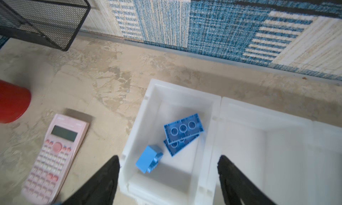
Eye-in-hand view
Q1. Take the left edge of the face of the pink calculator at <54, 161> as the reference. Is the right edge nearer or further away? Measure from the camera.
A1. nearer

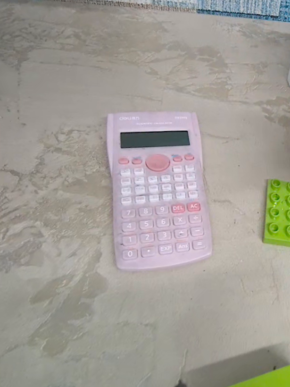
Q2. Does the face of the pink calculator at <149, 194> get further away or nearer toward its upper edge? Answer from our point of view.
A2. further away

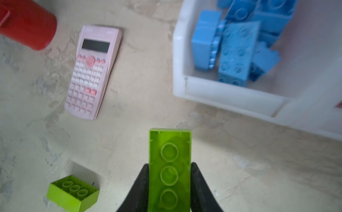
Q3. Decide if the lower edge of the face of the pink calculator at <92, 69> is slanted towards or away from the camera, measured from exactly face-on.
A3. towards the camera

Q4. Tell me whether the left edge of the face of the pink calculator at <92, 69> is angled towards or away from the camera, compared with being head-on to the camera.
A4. away from the camera

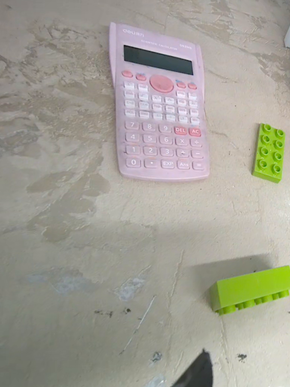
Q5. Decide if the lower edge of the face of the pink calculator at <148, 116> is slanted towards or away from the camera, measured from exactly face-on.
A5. towards the camera

